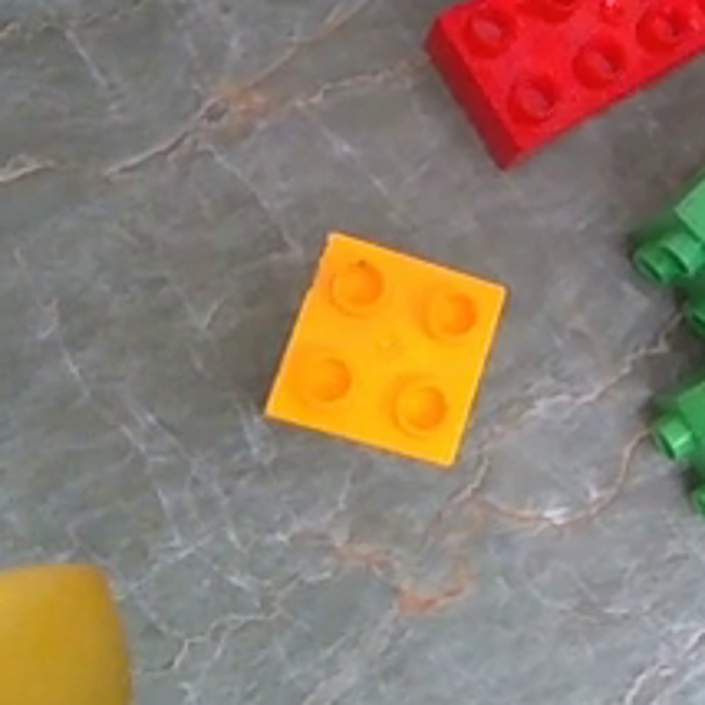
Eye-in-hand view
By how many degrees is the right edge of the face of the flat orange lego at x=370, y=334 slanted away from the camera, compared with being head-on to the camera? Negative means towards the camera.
4
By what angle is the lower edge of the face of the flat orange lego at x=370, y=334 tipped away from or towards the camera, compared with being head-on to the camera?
towards the camera by 3°
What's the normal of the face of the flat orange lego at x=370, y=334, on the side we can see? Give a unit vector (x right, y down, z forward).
x=0.06, y=-0.05, z=-1.00
